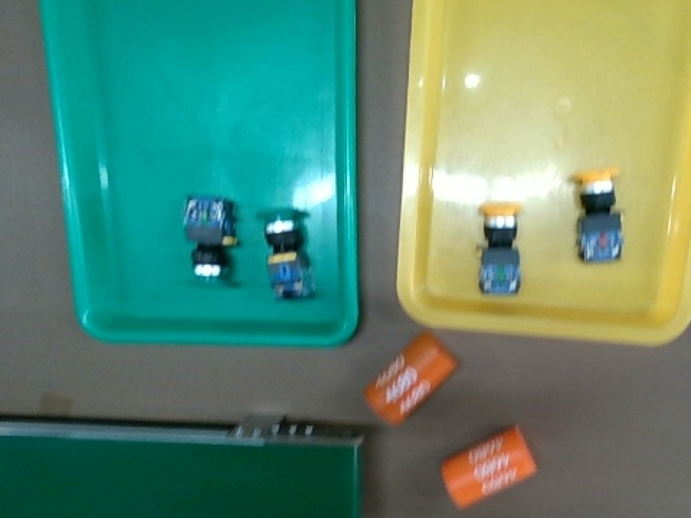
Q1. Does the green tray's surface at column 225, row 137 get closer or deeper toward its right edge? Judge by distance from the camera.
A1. Closer.

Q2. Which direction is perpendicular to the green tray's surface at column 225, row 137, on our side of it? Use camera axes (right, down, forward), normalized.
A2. (-0.20, 0.04, -0.98)

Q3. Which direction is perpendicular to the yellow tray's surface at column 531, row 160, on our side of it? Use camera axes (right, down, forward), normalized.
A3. (-0.20, 0.06, -0.98)

